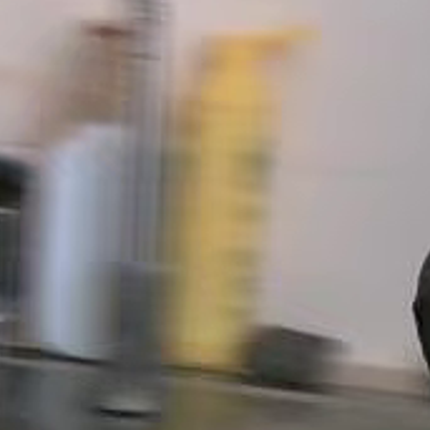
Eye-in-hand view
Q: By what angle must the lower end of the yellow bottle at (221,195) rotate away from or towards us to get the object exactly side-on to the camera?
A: Turn it 4° towards us
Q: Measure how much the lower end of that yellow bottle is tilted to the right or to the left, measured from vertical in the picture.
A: 6° left
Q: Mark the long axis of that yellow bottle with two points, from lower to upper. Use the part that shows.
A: (204,368) and (239,22)
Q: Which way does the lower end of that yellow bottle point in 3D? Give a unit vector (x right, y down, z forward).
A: [-0.10, 0.99, 0.09]
